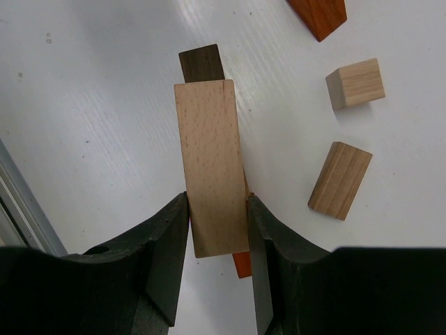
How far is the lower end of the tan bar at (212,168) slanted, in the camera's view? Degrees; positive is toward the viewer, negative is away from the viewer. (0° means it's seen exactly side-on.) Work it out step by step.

Ends: lower (223,254); upper (200,82)
Axis, upper to lower (right, down, forward): (0.13, 0.99, 0.09)
Result: -5

